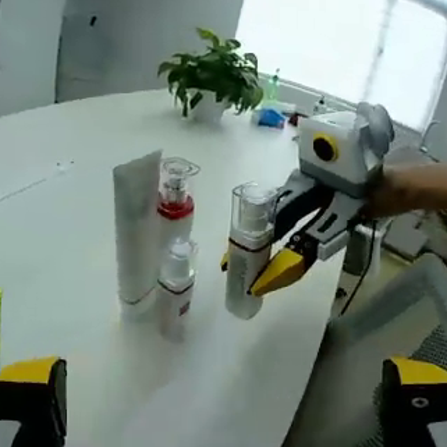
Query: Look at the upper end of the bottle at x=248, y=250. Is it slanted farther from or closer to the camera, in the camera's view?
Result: Closer.
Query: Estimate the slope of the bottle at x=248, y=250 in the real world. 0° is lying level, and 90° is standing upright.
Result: 81°.
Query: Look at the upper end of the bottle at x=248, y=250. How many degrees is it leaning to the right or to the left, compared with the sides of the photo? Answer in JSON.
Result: {"direction": "right", "degrees": 9}
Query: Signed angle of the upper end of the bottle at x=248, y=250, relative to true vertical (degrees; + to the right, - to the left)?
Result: -8
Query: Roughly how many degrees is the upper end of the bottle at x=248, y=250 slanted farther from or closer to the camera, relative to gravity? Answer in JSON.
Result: {"direction": "farther", "degrees": 4}
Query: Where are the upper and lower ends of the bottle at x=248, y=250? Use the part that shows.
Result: x=258, y=183 and x=236, y=317
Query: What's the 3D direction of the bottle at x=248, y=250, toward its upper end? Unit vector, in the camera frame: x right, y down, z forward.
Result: x=0.09, y=-0.89, z=-0.45
